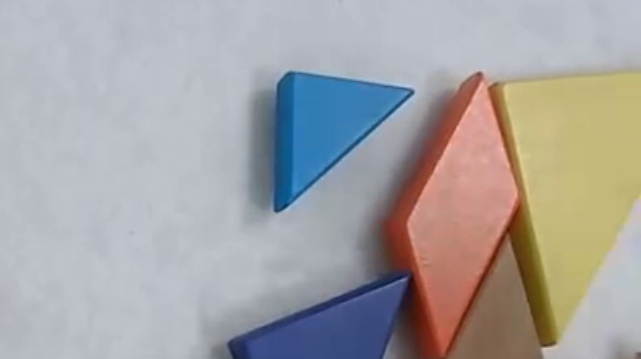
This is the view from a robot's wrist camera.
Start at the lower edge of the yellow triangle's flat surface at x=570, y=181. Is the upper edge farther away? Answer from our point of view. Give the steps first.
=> Normal (right, down, forward): [0.44, -0.24, -0.86]
Result: Yes
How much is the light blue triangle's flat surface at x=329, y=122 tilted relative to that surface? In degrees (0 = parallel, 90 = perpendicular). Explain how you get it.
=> Normal (right, down, forward): [0.45, -0.23, -0.87]
Other normal: [0.44, -0.24, -0.86]
Result: 1°
